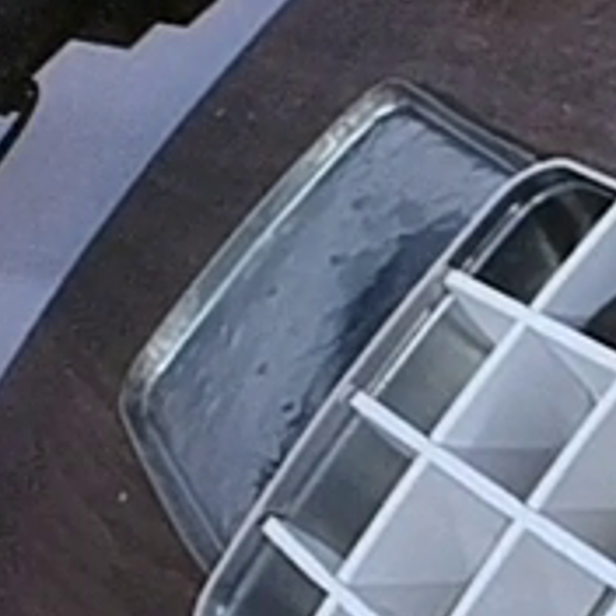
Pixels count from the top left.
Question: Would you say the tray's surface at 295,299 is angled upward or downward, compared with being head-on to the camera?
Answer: upward

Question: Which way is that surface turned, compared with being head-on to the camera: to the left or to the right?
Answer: to the left

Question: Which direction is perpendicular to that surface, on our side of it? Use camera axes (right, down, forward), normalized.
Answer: (-0.63, -0.57, -0.53)

